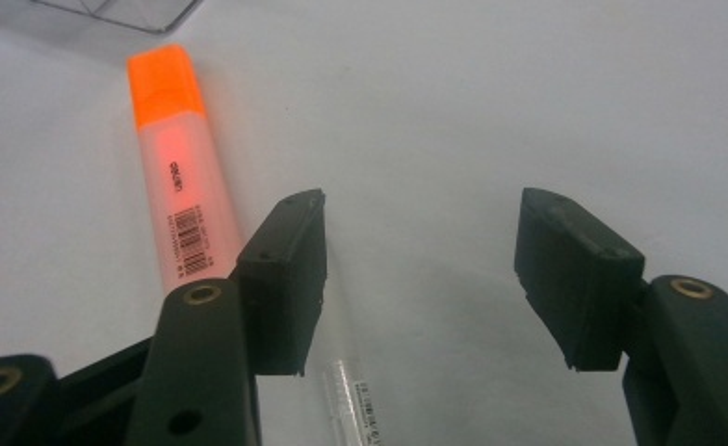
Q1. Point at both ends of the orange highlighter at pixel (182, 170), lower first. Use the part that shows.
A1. (210, 282) and (151, 45)

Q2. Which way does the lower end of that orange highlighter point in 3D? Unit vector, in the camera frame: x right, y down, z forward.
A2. x=0.38, y=0.81, z=-0.45

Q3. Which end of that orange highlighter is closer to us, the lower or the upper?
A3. Lower

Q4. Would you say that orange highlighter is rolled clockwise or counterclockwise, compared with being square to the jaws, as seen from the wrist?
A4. Counterclockwise

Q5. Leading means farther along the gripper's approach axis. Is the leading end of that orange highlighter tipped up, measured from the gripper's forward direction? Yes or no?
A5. Yes

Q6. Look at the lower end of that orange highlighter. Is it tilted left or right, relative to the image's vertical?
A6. Right

